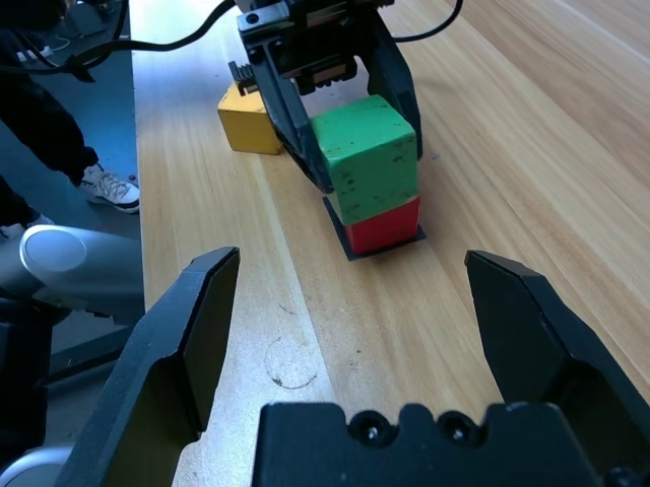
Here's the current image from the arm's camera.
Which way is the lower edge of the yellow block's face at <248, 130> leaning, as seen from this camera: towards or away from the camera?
away
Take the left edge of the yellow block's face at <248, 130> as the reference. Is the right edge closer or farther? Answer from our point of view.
closer
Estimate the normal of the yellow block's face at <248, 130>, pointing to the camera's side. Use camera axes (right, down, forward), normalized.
[-0.28, 0.81, -0.52]
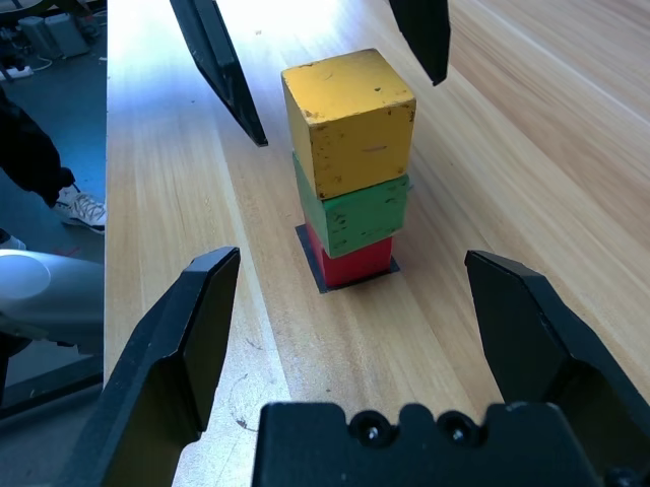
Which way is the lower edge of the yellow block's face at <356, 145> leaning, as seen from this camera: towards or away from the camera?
away
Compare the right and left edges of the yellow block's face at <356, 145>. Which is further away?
right
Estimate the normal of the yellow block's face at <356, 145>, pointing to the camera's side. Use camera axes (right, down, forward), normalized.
[0.27, 0.67, -0.69]
